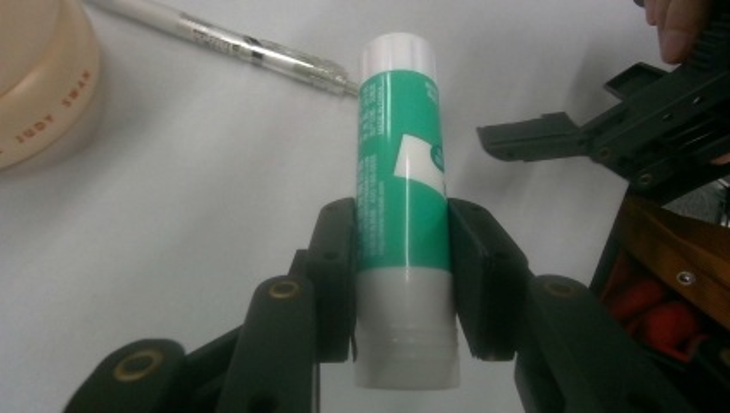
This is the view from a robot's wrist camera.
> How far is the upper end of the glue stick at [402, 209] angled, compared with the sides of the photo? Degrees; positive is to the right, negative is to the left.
-2
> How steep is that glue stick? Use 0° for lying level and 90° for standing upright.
2°.
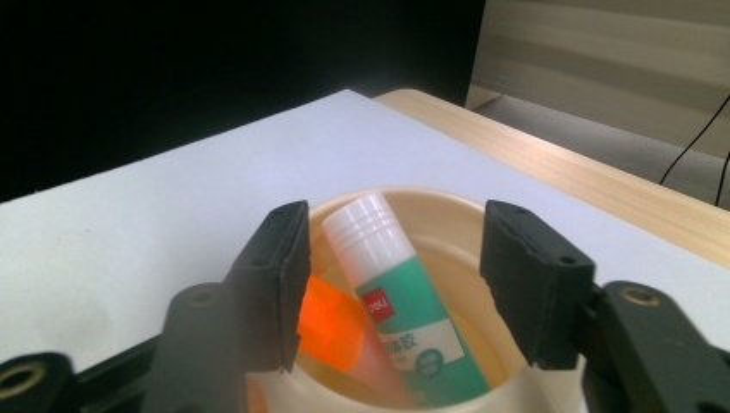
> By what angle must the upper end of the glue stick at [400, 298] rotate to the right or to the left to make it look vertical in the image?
Turn it right by 29°.
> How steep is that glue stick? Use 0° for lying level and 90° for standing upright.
38°.
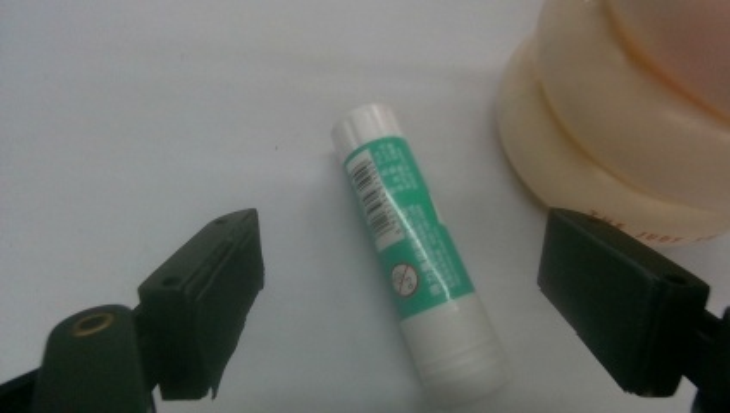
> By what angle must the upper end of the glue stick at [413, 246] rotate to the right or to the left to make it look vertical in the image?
Turn it right by 22°.
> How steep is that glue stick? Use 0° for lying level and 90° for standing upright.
4°.
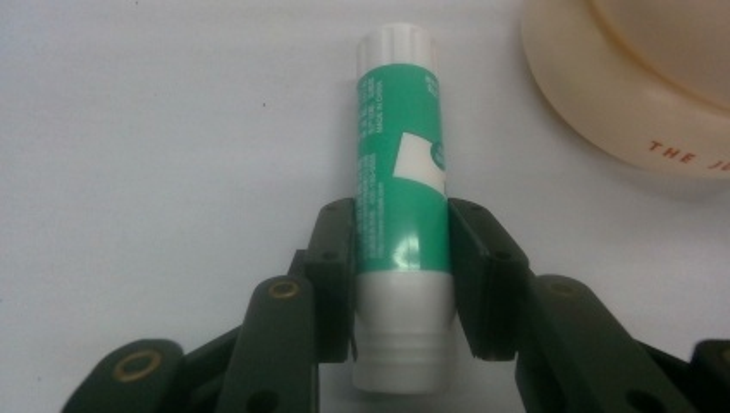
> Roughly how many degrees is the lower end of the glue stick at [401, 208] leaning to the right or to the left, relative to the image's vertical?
Right by 2°.
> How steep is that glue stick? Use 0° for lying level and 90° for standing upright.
7°.
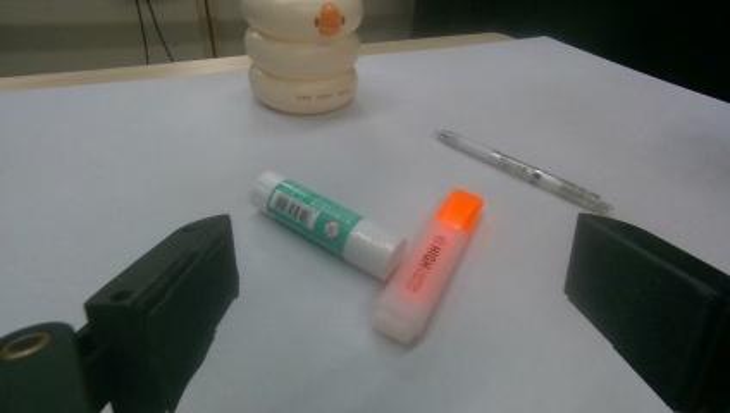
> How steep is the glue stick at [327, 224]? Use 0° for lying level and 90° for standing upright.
2°.
